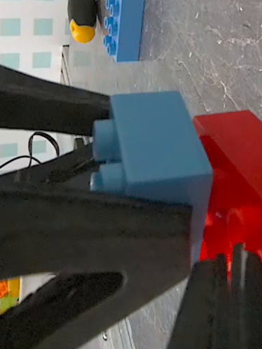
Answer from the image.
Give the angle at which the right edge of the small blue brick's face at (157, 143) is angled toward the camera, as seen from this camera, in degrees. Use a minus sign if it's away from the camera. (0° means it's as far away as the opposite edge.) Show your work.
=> Normal (right, down, forward): [0.01, -0.72, -0.70]
Result: -4
